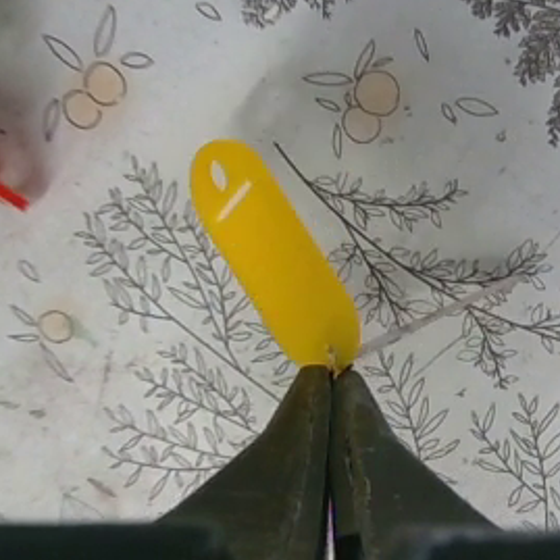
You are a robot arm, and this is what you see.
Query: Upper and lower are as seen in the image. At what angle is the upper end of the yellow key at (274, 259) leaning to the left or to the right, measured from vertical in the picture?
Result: left by 32 degrees
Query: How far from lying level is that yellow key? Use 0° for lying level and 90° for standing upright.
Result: 17 degrees
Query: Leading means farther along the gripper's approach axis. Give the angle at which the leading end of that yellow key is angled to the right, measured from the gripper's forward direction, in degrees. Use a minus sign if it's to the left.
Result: -36
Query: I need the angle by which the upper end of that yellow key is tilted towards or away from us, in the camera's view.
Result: away by 13 degrees
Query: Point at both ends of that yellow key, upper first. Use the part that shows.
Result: (204, 146) and (343, 369)
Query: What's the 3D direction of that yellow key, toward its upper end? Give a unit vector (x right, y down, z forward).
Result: (-0.52, -0.83, 0.19)
